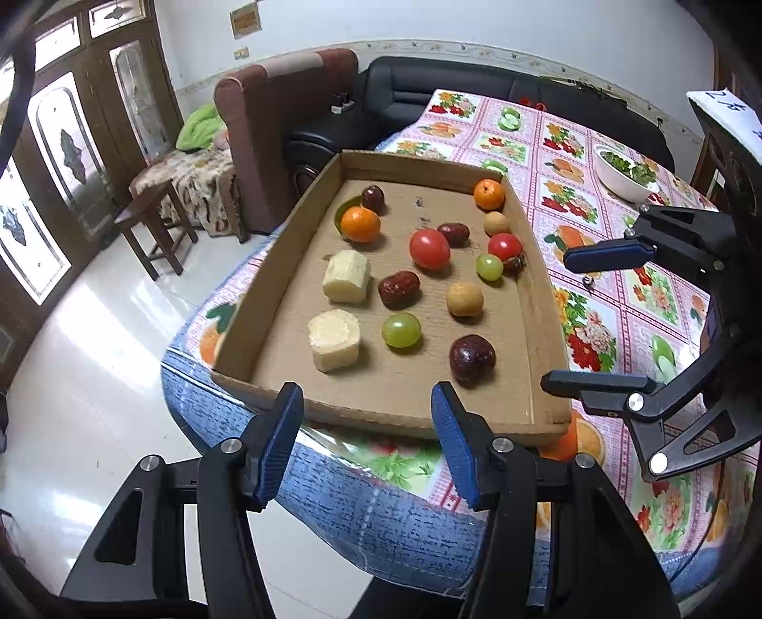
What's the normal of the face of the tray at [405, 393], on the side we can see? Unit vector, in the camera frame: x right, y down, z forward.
x=0.01, y=-0.62, z=-0.79
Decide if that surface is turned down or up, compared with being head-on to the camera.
Up.
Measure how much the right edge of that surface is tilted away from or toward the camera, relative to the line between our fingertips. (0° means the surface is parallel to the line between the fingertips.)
2° toward the camera.
